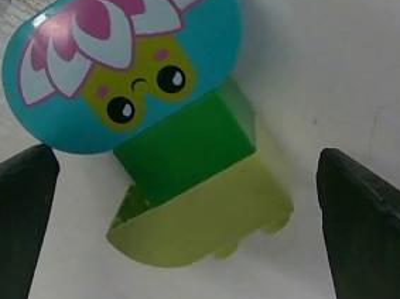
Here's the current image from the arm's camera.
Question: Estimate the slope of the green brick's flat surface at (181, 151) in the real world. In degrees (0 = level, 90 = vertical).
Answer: 1°

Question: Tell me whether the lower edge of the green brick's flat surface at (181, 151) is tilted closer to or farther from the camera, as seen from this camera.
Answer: farther from the camera

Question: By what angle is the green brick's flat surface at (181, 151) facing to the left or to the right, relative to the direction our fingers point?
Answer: 4° to the left

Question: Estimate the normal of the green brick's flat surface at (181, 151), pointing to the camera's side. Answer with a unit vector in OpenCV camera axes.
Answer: (-0.07, 0.39, -0.92)

